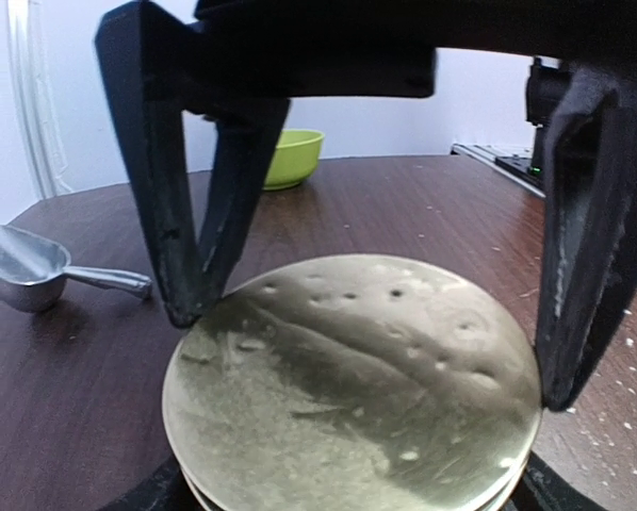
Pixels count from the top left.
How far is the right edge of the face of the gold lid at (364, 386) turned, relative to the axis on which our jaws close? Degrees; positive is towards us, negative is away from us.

3

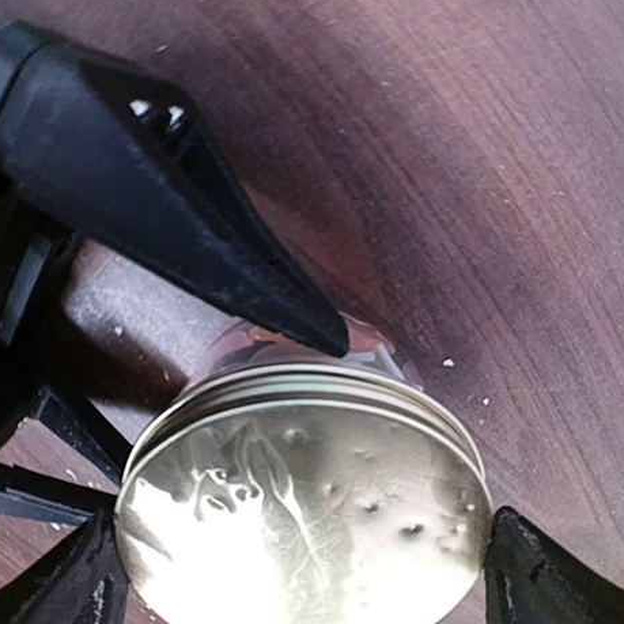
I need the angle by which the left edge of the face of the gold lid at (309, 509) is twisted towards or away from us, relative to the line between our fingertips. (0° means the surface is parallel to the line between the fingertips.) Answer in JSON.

{"direction": "towards", "degrees": 2}

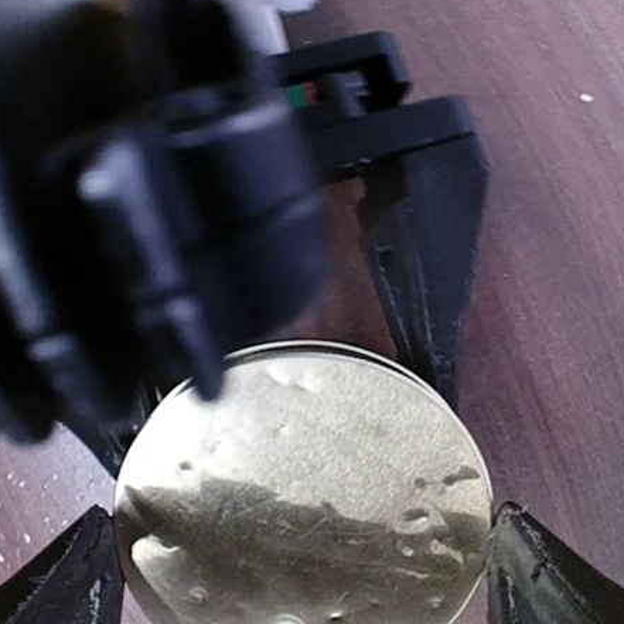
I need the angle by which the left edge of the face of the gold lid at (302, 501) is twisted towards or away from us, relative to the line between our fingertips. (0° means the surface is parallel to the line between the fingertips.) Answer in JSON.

{"direction": "none", "degrees": 0}

